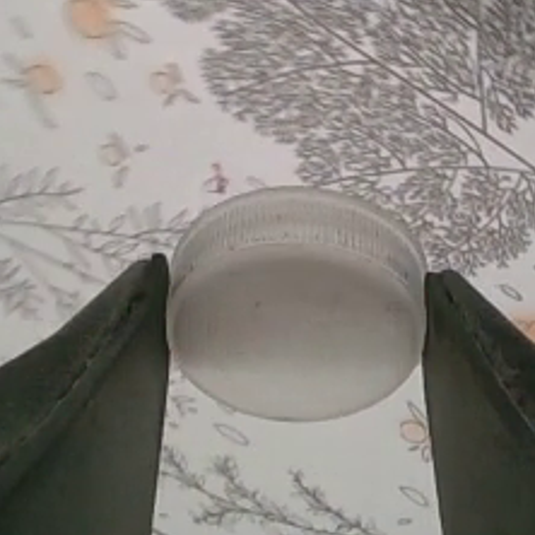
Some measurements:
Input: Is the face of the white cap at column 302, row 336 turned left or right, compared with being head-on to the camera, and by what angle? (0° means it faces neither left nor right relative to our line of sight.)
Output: Left by 2 degrees
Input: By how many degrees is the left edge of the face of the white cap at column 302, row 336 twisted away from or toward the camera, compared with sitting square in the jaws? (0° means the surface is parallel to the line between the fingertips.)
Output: Away by 1 degree
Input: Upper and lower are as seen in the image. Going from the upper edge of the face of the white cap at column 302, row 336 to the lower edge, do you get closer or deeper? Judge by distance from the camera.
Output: Deeper
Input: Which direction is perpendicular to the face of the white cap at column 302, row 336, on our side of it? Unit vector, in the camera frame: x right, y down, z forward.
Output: (-0.06, 0.61, -0.79)
